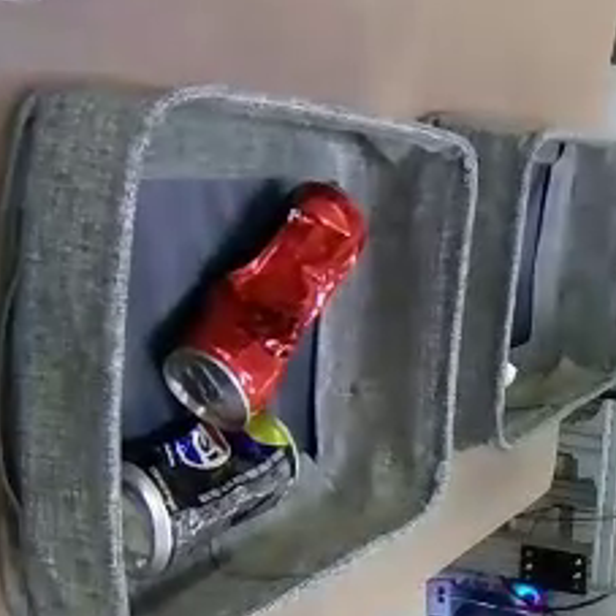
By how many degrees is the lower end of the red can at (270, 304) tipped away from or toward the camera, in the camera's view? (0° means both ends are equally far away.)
32° toward
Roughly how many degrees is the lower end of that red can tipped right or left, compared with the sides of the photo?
37° left
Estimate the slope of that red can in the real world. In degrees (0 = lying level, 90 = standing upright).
2°
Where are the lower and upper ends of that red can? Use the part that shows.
(194, 412) and (352, 200)
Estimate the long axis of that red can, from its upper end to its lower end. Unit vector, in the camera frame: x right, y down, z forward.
x=-0.51, y=0.67, z=-0.54
